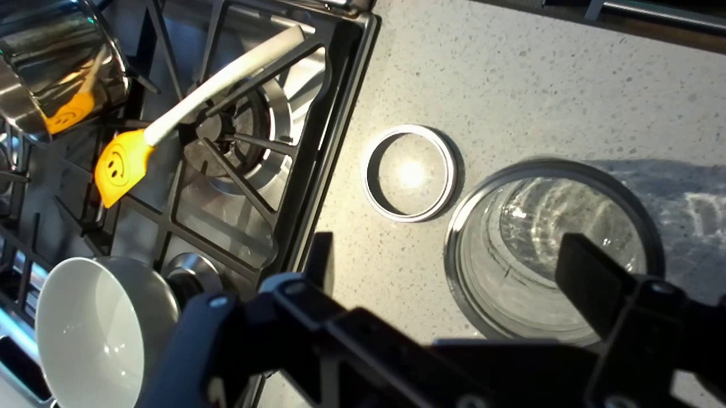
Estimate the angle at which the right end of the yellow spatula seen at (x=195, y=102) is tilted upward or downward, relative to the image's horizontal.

37° up.

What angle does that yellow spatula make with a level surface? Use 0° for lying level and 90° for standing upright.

3°.

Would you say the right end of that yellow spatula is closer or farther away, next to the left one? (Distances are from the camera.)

Closer.

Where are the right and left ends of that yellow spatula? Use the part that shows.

(x=297, y=24) and (x=83, y=187)

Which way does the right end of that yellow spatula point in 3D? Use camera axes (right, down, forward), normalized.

(0.83, -0.44, -0.35)

